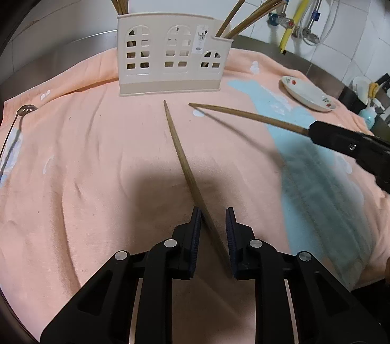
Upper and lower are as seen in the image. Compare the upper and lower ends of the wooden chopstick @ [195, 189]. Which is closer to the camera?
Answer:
The lower end.
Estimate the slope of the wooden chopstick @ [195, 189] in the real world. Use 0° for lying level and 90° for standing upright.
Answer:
0 degrees.
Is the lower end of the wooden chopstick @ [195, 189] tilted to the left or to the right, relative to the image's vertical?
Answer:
To the right.
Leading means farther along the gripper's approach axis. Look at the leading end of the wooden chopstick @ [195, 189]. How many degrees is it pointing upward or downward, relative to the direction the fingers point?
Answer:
41 degrees upward.
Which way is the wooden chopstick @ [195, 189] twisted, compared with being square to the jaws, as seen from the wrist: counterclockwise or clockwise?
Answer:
Counterclockwise.
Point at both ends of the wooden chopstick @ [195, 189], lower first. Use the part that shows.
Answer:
[232, 276] and [162, 101]
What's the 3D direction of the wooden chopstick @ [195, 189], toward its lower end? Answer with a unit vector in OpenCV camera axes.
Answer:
x=0.32, y=0.77, z=-0.54
